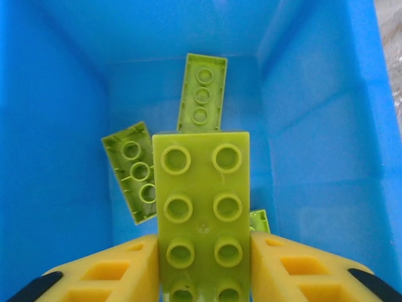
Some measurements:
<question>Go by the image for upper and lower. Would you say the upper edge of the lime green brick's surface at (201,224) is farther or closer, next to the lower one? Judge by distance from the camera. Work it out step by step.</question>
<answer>Normal (right, down, forward): x=-0.01, y=0.10, z=-1.00
Result: Closer.</answer>
